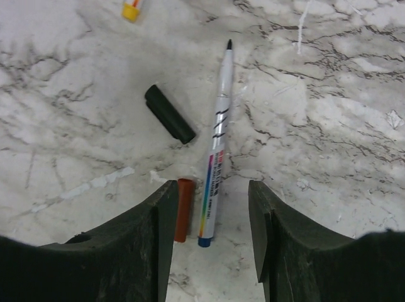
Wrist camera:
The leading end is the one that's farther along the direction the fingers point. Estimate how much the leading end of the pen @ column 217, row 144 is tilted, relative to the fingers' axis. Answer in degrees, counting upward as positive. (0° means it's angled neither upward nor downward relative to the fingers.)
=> 41
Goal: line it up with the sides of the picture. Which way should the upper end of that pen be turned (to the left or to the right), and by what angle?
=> turn it 8 degrees left
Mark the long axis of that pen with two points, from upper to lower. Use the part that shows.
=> column 231, row 40 and column 204, row 247
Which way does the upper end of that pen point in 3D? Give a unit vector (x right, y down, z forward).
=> (0.13, -0.99, -0.02)
